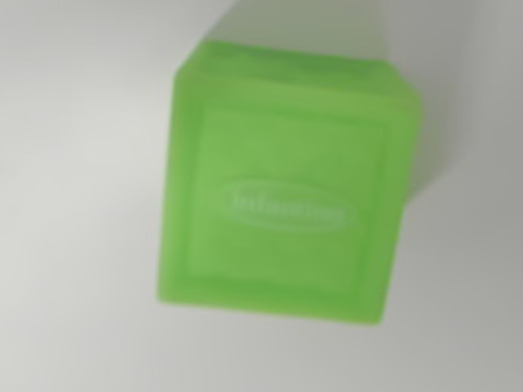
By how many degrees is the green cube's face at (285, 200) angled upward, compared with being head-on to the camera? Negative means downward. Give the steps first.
Normal (right, down, forward): x=-0.01, y=0.29, z=-0.96
Result: -17
